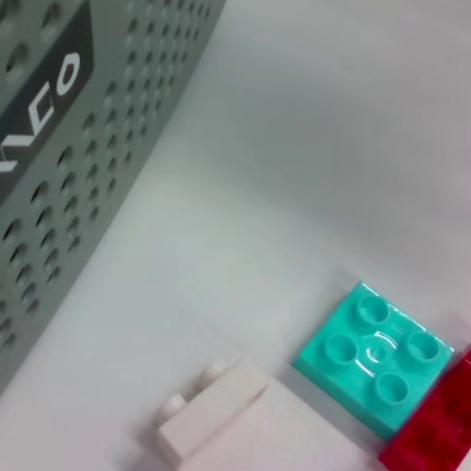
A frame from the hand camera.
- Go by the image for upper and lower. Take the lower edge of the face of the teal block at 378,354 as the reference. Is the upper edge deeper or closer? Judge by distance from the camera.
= deeper
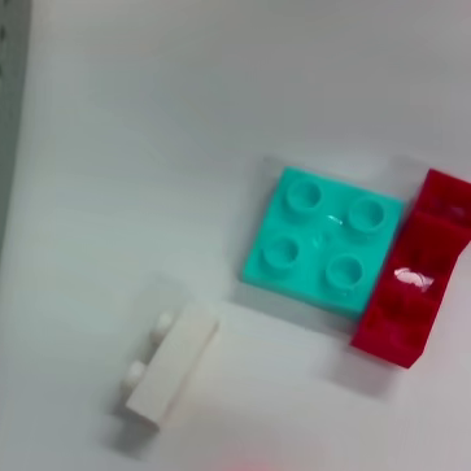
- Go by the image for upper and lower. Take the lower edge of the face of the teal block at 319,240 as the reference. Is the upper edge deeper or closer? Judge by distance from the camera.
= deeper
